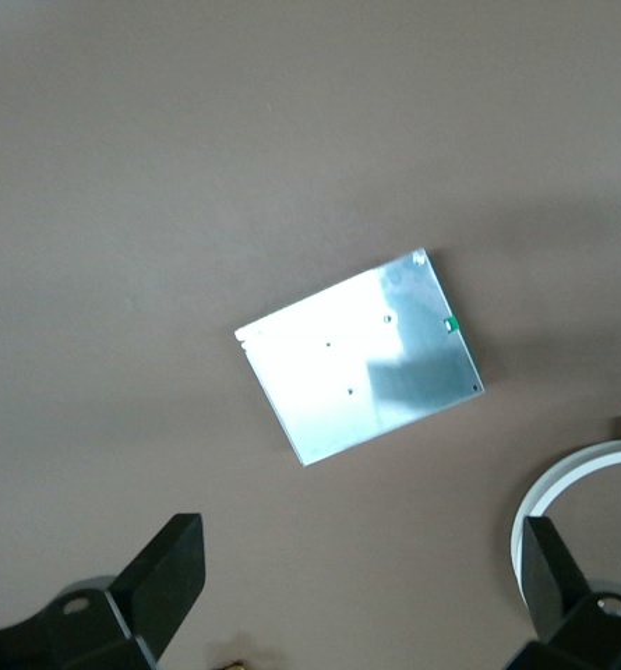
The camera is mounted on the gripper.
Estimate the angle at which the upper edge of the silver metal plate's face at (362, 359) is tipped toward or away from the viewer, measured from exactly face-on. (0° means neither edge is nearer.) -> 13° toward.
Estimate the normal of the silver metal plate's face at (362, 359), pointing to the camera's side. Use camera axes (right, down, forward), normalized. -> x=-0.20, y=0.18, z=-0.96
